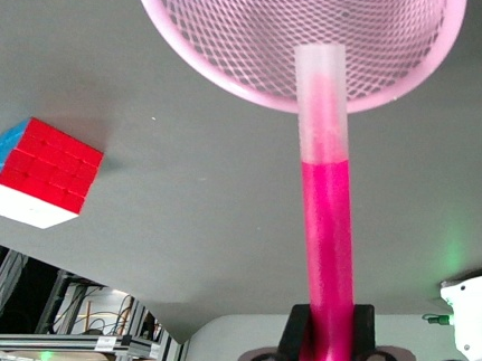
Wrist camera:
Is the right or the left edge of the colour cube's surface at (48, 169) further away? right
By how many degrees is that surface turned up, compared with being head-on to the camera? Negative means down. 16
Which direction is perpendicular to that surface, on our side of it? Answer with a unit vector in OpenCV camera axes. [0.66, -0.23, -0.72]
